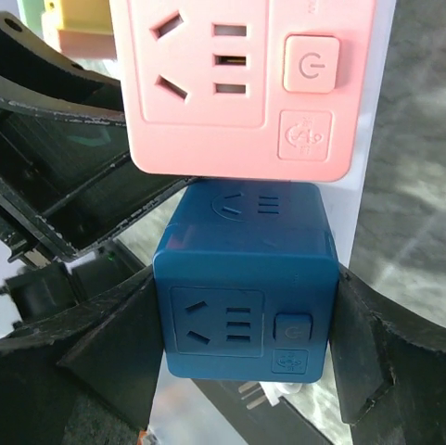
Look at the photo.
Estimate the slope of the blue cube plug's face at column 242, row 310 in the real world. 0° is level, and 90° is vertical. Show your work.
Normal (right, down, forward): x=-0.15, y=0.41, z=-0.90
Up: x=-0.79, y=0.32, z=-0.53
Result: 44°
